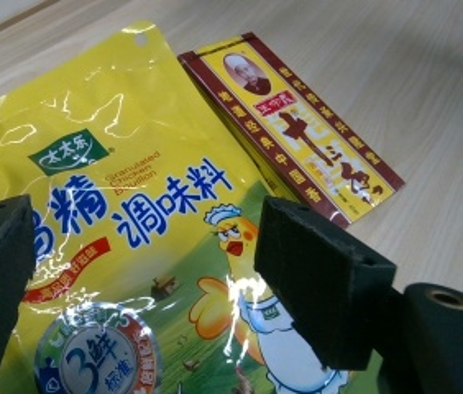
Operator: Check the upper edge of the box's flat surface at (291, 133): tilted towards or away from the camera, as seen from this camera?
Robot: Away.
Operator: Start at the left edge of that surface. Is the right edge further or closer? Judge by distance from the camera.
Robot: Further.
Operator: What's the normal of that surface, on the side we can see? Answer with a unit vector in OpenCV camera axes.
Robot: (0.42, -0.47, -0.78)
